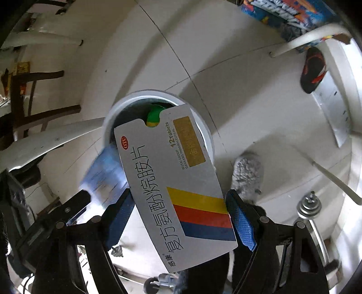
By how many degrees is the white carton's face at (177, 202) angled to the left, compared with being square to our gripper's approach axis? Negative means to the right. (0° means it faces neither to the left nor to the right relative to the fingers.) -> -2
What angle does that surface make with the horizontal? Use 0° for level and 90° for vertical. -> 33°
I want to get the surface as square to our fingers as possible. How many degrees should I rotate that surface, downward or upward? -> Turn it 24° down
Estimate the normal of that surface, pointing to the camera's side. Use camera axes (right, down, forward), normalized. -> x=0.04, y=-0.20, z=-0.98
